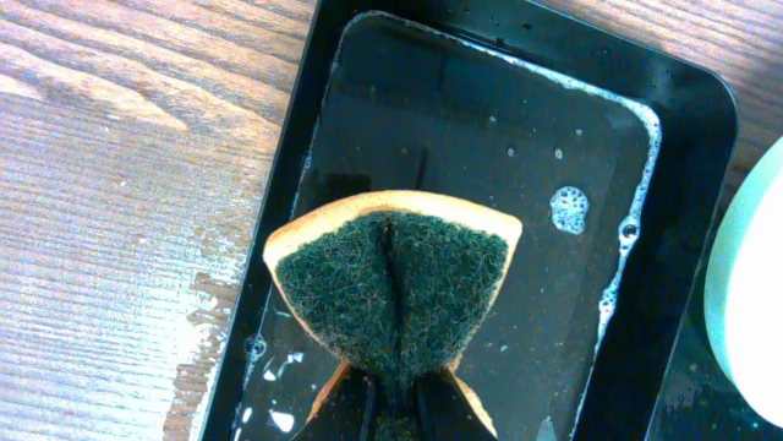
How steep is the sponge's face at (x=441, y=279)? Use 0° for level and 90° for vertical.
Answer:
21 degrees
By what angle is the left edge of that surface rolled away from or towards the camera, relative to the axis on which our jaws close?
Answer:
away by 2 degrees
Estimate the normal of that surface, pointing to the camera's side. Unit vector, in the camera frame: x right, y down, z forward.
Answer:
x=-0.03, y=-0.28, z=-0.96
